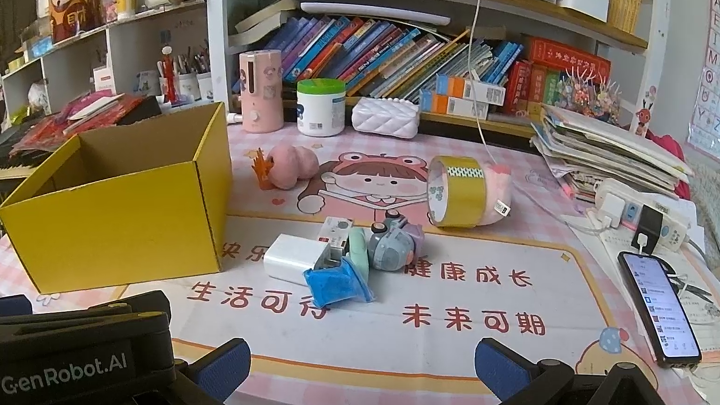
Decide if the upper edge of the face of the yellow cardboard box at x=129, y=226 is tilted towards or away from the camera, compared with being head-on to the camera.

Towards.

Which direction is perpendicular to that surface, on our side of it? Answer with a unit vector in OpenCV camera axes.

(0.25, 0.50, -0.83)

